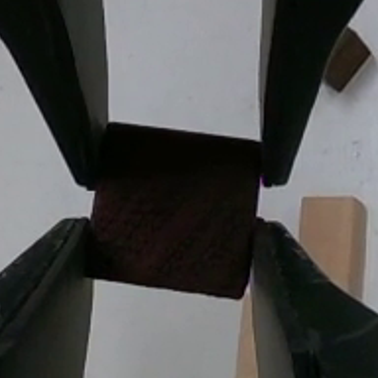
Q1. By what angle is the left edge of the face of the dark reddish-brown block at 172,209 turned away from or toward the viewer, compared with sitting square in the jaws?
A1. 1° away.

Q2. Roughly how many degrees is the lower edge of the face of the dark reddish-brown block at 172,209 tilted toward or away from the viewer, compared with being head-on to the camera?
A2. 7° toward.

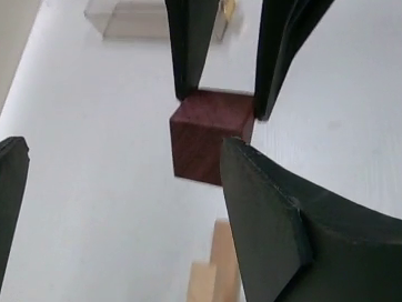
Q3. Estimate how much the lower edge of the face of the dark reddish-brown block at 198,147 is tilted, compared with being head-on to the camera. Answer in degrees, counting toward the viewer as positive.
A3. -37

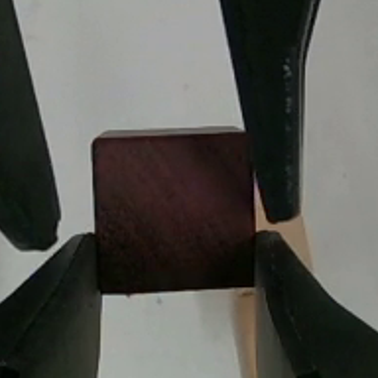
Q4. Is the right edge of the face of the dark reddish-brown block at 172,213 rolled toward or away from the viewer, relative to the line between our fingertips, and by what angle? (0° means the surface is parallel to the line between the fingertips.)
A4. 3° away.

